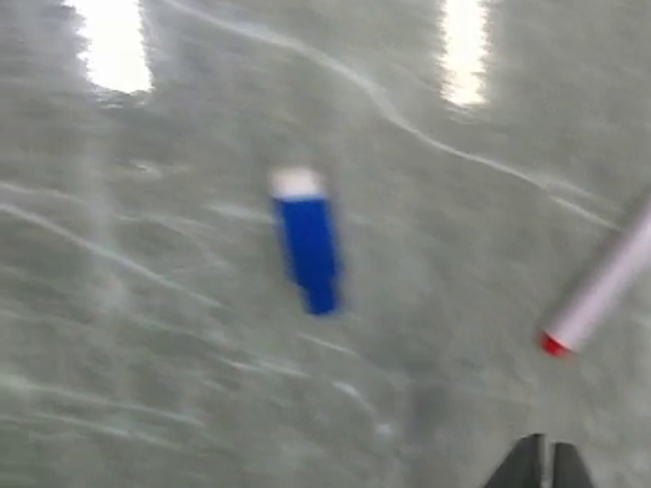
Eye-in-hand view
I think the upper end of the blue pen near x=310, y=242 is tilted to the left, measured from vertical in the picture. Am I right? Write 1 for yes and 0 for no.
1

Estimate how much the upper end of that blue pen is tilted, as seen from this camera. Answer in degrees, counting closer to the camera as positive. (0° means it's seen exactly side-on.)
18

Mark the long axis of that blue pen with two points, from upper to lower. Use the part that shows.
x=293, y=167 and x=326, y=313

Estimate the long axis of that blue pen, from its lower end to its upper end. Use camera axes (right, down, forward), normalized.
x=-0.17, y=-0.94, z=-0.31

